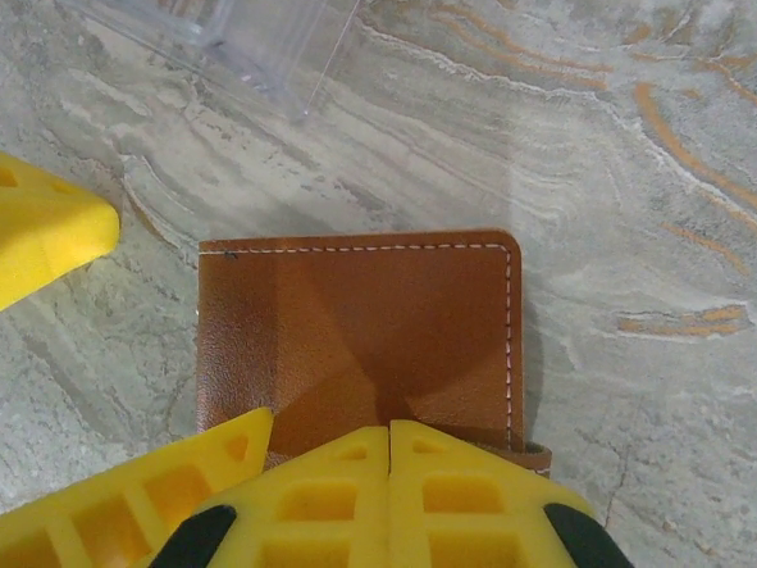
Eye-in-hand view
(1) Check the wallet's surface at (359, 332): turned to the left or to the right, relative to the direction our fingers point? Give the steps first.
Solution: Normal (right, down, forward): [-0.34, 0.00, -0.94]
Fingers: [0.00, -0.47, 0.88]
Result: left
